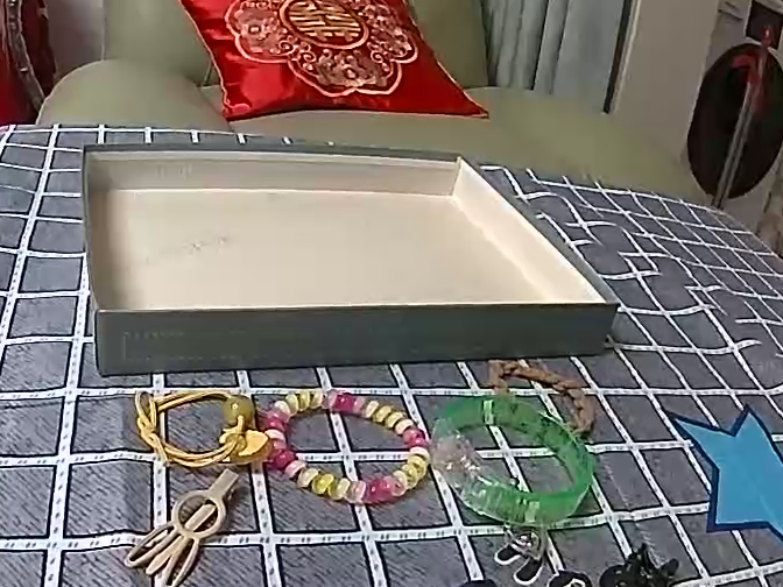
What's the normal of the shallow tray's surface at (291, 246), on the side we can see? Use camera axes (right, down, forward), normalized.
(0.22, -0.84, -0.49)
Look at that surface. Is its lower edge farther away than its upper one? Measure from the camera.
no
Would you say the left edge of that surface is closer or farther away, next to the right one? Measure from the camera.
closer
